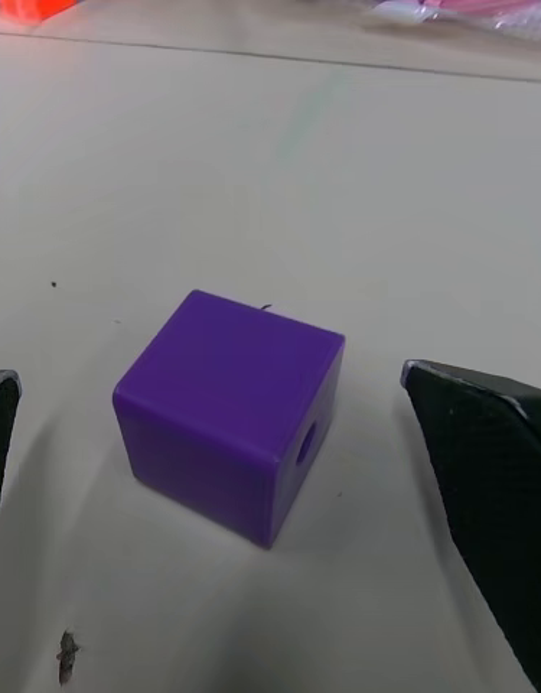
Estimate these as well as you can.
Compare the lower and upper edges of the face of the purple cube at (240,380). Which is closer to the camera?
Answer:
lower
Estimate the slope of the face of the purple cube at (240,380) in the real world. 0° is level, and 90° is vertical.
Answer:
1°
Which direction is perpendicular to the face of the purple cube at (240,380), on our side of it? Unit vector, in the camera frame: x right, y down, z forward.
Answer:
(0.04, -0.68, -0.73)
